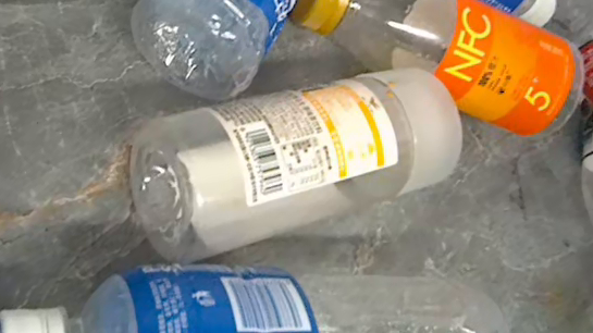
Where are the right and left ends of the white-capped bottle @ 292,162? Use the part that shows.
458,114 and 133,207
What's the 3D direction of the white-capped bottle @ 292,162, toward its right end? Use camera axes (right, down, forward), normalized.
x=0.82, y=-0.23, z=0.52
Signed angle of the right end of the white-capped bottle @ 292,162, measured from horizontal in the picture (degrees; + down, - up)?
-16
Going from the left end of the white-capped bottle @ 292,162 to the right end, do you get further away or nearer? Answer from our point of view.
further away
